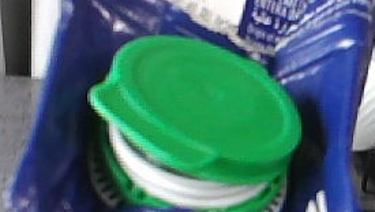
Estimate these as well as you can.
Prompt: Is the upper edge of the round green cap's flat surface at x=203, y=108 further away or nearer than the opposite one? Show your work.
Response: Normal (right, down, forward): [0.32, -0.72, -0.61]
Result: further away

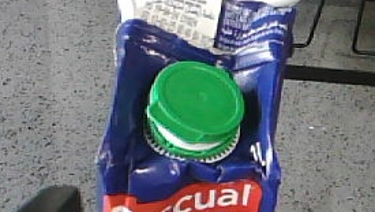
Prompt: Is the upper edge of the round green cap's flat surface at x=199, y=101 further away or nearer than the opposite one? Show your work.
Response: Normal (right, down, forward): [0.31, -0.59, -0.75]
Result: further away

